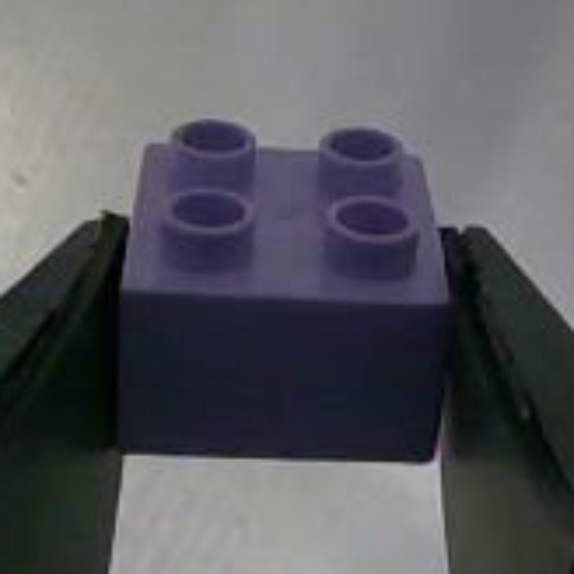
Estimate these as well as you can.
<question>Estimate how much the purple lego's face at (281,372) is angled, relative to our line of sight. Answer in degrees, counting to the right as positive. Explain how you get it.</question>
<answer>Normal (right, down, forward): [0.01, 0.63, -0.78]
Result: 1</answer>
